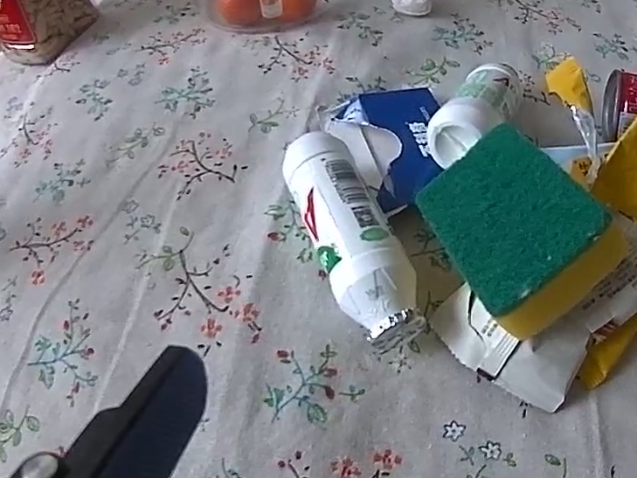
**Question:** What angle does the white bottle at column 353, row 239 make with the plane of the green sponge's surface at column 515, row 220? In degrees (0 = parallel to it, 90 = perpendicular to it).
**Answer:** 19 degrees

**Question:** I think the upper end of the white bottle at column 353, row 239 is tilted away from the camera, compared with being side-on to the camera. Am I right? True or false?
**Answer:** True

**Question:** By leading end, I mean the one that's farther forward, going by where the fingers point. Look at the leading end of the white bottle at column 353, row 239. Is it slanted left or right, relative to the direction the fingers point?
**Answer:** Left

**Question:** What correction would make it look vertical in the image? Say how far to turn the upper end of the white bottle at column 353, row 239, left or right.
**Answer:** Turn it 26 degrees right

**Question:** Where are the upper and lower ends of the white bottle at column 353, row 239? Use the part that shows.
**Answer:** column 303, row 135 and column 406, row 343

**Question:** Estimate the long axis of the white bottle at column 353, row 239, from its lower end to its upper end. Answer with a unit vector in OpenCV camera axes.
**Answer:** x=-0.35, y=-0.78, z=0.52

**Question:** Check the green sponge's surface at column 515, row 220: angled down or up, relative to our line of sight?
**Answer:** Up

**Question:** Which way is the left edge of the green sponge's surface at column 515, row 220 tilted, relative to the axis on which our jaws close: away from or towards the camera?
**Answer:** Away

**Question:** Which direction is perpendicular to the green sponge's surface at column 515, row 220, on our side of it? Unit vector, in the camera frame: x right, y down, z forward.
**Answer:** x=-0.65, y=-0.51, z=-0.56

